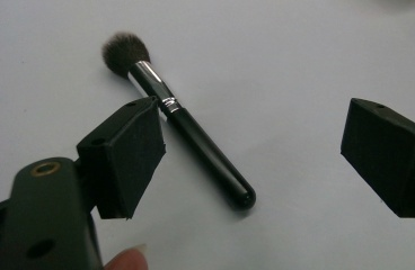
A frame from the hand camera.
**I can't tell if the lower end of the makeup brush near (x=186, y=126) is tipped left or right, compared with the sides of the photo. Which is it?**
right

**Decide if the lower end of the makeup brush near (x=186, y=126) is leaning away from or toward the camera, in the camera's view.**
toward

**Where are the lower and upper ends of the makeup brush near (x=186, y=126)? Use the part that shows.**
(x=252, y=205) and (x=111, y=36)

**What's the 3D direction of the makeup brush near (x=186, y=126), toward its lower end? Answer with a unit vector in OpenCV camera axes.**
x=0.61, y=0.72, z=-0.34

